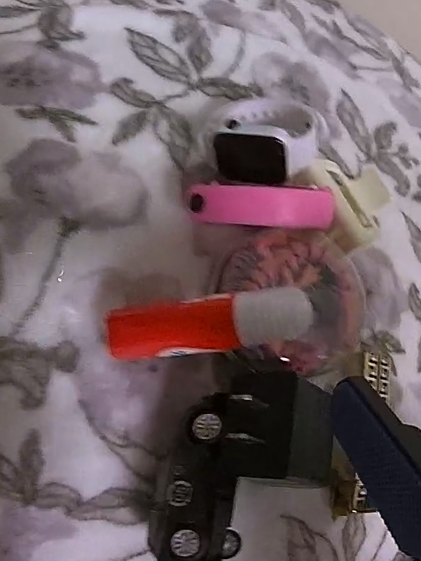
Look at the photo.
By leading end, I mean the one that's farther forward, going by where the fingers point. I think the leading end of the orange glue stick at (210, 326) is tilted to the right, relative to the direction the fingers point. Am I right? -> No.
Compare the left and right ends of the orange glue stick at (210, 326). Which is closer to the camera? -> The right end.
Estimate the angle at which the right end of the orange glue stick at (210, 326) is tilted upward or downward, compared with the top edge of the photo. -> Upward by 9°.
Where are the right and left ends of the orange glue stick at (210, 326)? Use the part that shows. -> (313, 308) and (107, 340)
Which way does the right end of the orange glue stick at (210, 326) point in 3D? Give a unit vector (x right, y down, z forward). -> x=0.97, y=-0.17, z=-0.20
